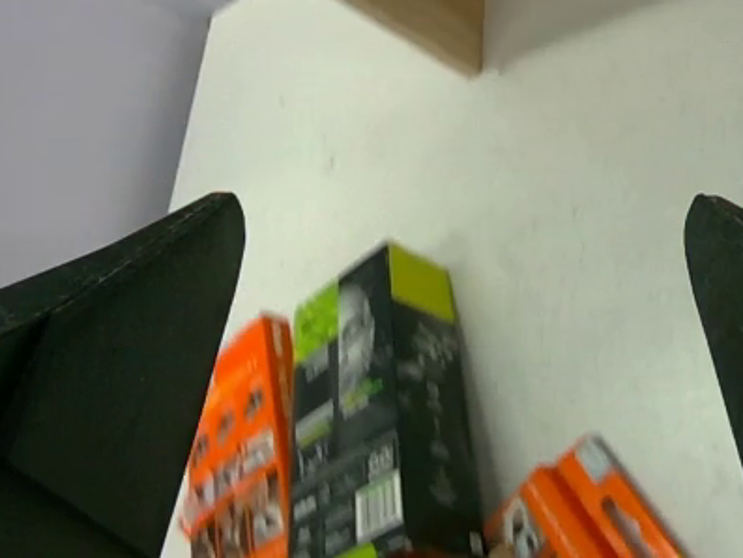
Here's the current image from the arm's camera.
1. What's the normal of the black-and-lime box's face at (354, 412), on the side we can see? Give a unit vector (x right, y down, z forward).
(-0.76, -0.35, -0.54)
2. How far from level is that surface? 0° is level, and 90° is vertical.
9 degrees
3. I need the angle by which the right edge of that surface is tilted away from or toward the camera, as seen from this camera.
toward the camera by 53 degrees
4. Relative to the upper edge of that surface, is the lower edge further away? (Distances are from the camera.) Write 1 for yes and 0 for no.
0
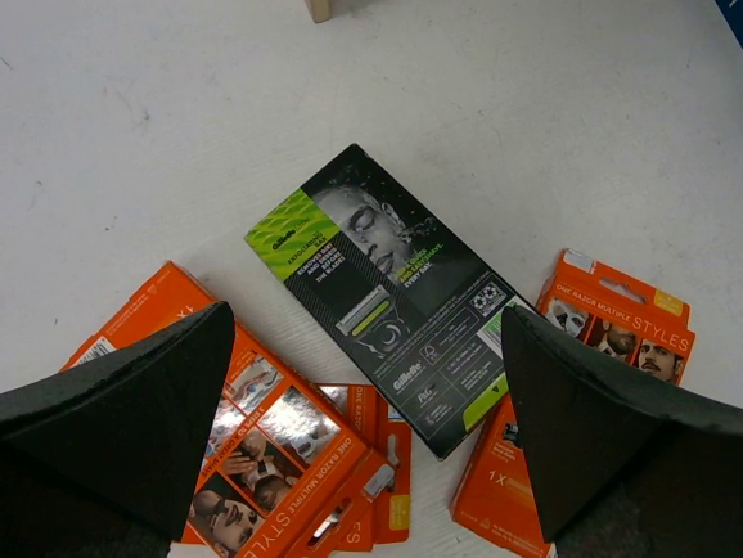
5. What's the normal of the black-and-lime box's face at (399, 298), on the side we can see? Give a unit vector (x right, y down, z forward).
(-0.15, -0.29, -0.95)
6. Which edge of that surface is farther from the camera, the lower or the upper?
the upper edge
